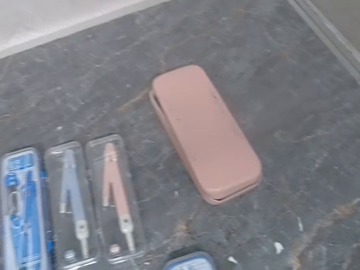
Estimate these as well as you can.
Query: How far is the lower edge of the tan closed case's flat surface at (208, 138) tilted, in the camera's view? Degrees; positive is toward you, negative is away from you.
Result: 32
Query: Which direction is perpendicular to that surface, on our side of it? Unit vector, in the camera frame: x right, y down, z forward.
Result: [-0.06, -0.54, -0.84]
